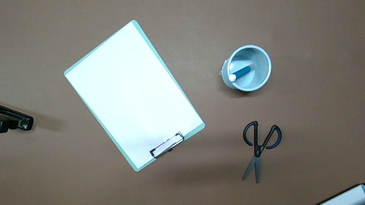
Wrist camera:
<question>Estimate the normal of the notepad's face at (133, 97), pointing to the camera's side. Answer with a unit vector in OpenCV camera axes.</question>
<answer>x=-0.04, y=0.01, z=-1.00</answer>
